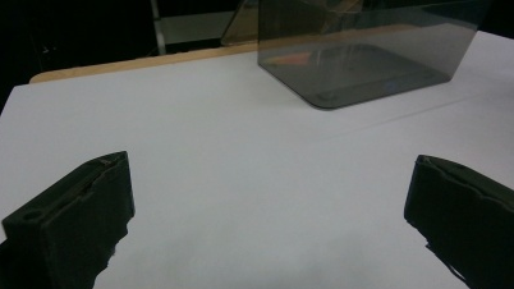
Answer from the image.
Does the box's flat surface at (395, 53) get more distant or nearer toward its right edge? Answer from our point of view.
more distant
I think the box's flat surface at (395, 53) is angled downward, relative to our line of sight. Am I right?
yes
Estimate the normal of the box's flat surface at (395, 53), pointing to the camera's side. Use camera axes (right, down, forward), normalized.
x=0.44, y=0.55, z=-0.71
